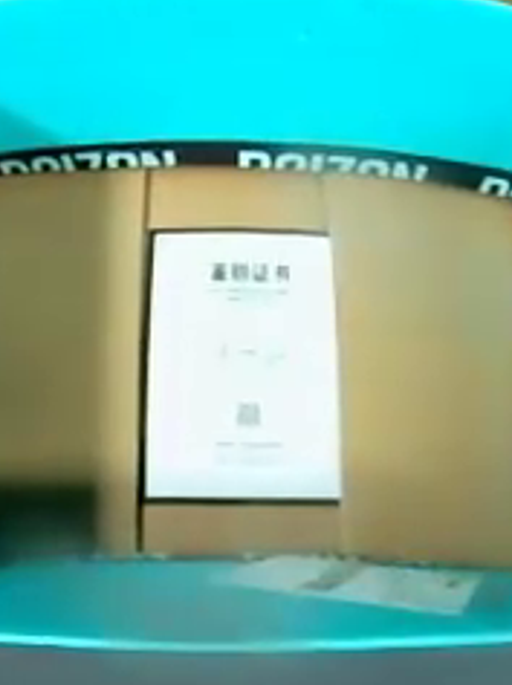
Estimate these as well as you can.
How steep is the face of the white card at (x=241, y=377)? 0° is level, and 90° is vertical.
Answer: 1°
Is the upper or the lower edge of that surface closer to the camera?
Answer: the lower edge
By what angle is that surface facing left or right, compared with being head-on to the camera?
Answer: 0°
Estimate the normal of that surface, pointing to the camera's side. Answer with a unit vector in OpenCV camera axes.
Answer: x=0.03, y=-0.27, z=-0.96
